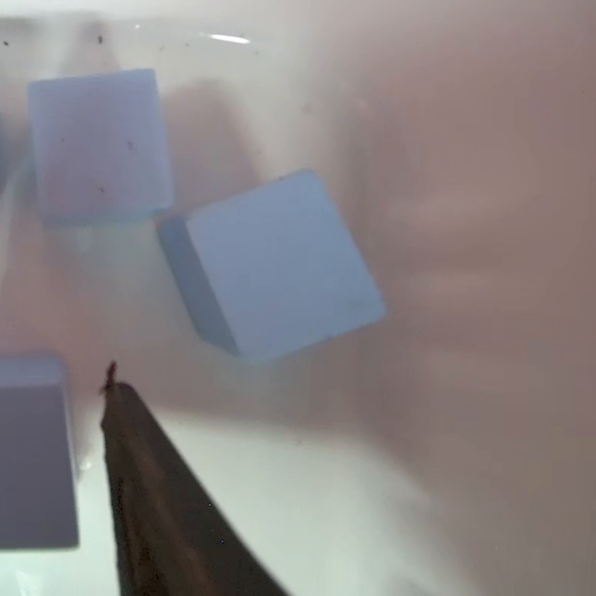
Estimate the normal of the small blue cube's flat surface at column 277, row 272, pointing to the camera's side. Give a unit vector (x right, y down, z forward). [0.39, 0.03, -0.92]
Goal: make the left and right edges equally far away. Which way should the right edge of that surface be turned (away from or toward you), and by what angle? turn it toward me by 22°
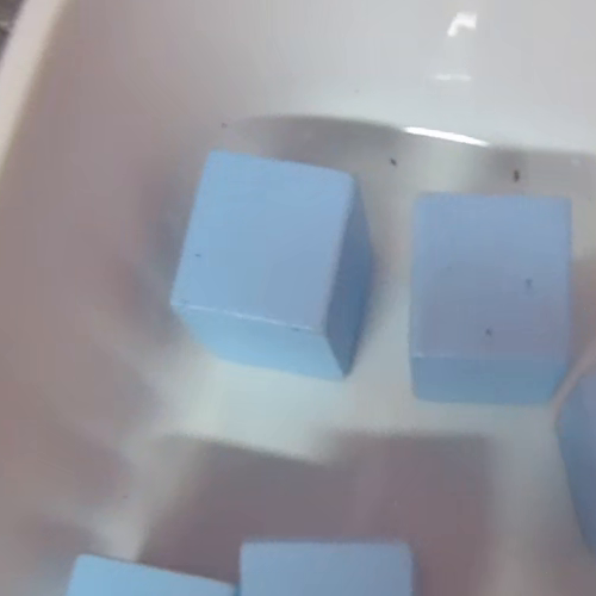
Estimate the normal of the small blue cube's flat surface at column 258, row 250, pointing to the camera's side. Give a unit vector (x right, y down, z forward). [-0.19, -0.37, -0.91]
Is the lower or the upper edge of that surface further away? upper
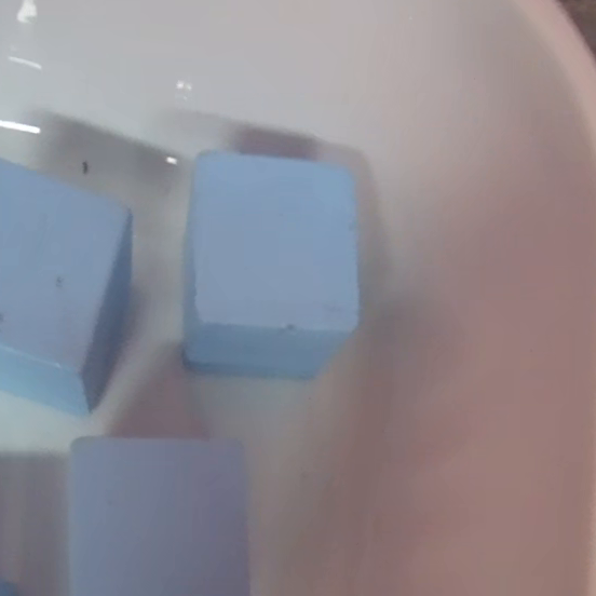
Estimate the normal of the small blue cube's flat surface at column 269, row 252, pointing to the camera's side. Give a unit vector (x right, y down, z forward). [0.24, -0.36, -0.90]
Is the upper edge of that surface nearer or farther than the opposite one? farther
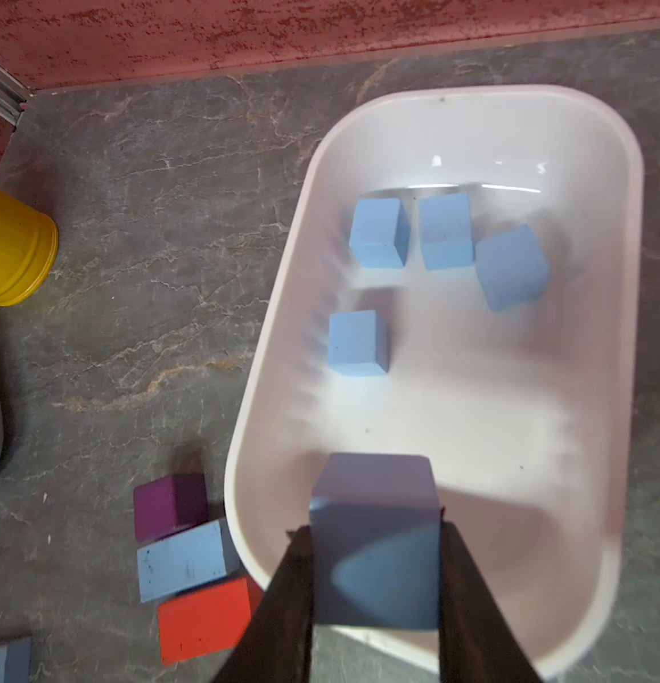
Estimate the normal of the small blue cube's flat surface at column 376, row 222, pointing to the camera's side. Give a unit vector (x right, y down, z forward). [-0.38, -0.26, -0.89]
